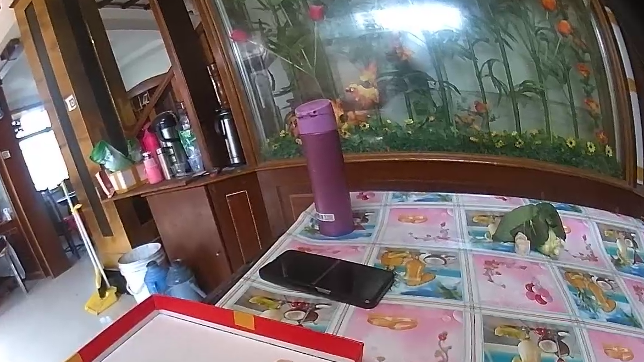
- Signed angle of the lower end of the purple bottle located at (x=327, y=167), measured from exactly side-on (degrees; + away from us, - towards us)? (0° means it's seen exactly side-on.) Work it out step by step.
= Ends: lower (x=338, y=237); upper (x=311, y=99)
Axis, upper to lower (right, down, forward): (0.16, 0.96, 0.22)
Result: 11
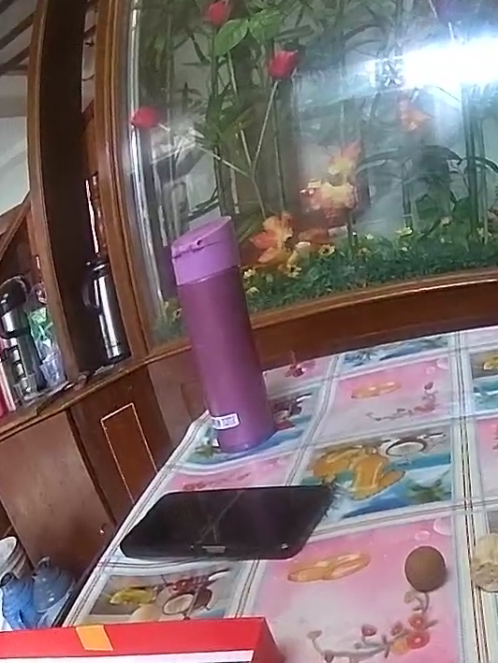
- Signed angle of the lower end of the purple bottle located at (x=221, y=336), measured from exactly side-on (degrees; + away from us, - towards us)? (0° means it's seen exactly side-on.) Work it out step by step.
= Ends: lower (x=254, y=446); upper (x=197, y=224)
Axis, upper to lower (right, down, forward): (0.29, 0.94, 0.15)
Result: 9
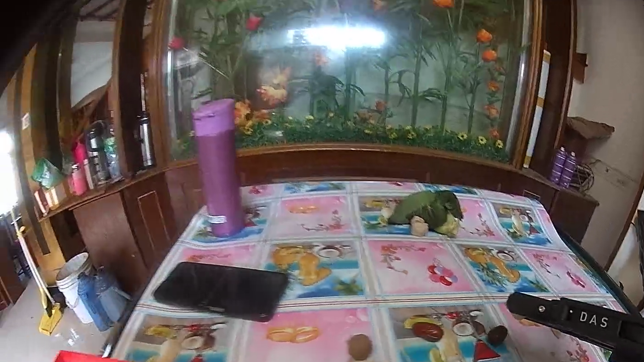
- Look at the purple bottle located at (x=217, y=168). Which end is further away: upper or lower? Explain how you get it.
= Ends: lower (x=229, y=236); upper (x=212, y=100)
Axis, upper to lower (right, down, forward): (0.00, 0.95, 0.30)
Result: Lower
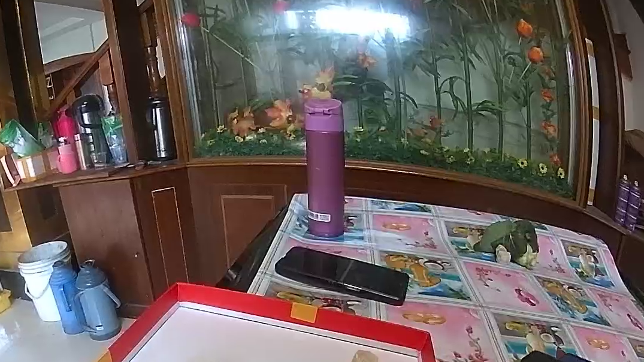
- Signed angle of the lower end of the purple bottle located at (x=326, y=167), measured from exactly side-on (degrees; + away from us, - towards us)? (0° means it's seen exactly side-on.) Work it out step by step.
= Ends: lower (x=324, y=237); upper (x=324, y=98)
Axis, upper to lower (right, down, forward): (-0.03, 0.98, 0.21)
Result: 11
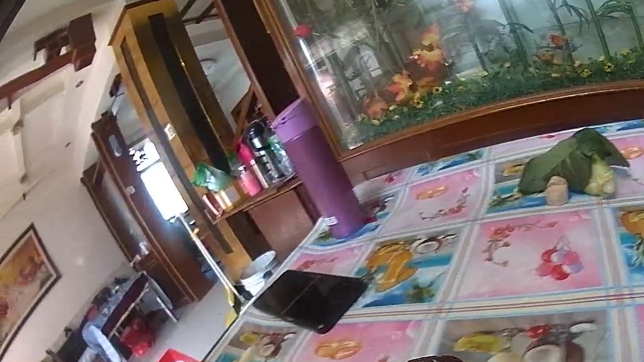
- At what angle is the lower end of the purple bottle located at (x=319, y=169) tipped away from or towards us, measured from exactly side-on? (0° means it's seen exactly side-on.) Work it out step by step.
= Ends: lower (x=354, y=232); upper (x=286, y=106)
Axis, upper to lower (right, down, forward): (0.48, 0.86, 0.16)
Result: Away by 7 deg
